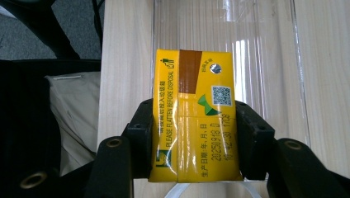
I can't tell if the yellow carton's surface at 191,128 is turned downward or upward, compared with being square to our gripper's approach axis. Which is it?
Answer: upward
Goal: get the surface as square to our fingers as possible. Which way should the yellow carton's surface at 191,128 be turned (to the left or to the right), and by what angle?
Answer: turn it 1° to the left
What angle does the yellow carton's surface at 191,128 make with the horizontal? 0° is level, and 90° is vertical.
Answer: 1°
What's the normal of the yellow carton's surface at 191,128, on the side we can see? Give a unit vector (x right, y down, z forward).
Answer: x=0.02, y=-0.18, z=-0.98
